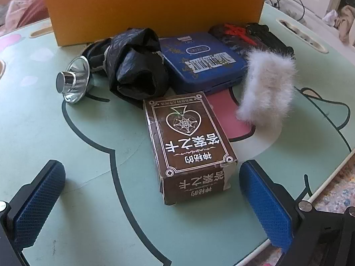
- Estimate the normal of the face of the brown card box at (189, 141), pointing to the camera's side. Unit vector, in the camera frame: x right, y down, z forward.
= (0.01, -0.66, -0.75)
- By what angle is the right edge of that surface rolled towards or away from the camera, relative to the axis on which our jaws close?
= 5 degrees towards
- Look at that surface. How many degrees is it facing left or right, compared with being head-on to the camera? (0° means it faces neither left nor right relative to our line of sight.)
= 4 degrees right
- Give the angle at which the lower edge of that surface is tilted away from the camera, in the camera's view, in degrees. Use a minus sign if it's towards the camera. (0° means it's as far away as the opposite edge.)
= -39
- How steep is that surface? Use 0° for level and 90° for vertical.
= 7 degrees
